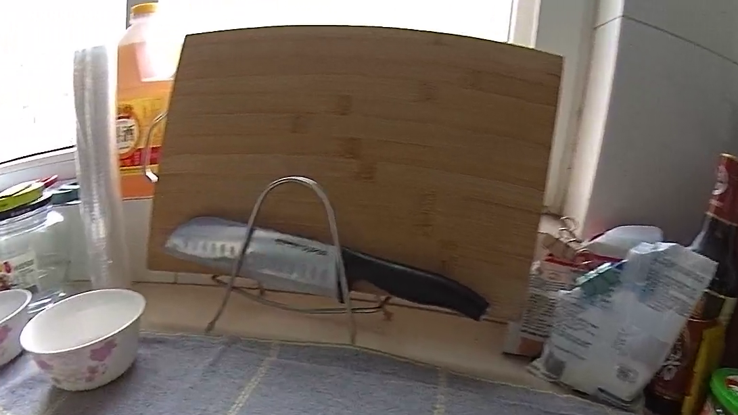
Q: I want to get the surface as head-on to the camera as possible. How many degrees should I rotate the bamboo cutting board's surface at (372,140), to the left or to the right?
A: Turn it right by 9°
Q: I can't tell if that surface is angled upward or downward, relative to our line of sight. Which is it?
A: Up
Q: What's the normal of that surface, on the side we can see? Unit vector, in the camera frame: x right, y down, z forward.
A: x=-0.16, y=-0.12, z=-0.98
